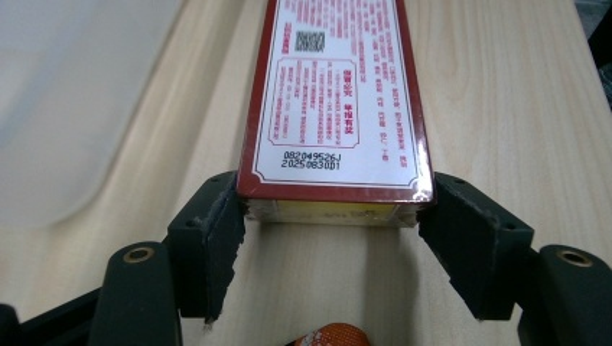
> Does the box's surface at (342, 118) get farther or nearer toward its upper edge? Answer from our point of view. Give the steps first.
Normal (right, down, forward): (-0.02, -0.43, -0.90)
Result: Farther.
